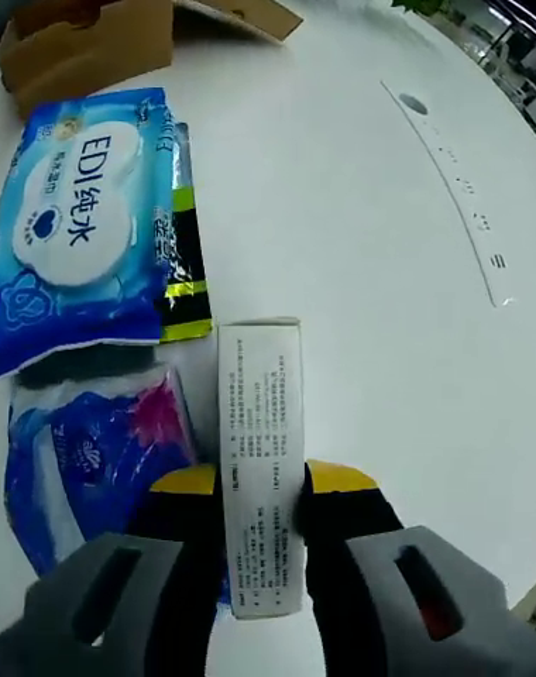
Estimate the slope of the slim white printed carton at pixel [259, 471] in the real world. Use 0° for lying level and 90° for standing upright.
8 degrees
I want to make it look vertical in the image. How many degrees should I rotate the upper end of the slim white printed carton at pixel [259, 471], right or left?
Turn it right by 1 degree
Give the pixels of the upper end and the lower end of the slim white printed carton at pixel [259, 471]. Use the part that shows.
[258, 319] and [262, 619]
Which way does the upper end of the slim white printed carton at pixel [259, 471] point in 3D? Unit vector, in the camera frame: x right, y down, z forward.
[-0.02, -0.96, 0.29]
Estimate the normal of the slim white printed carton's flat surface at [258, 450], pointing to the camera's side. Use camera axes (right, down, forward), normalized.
[0.10, -0.30, -0.95]
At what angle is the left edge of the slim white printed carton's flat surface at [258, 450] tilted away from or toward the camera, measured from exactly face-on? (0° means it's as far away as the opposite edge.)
Toward by 4 degrees
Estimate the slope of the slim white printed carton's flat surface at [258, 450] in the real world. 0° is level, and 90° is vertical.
10 degrees
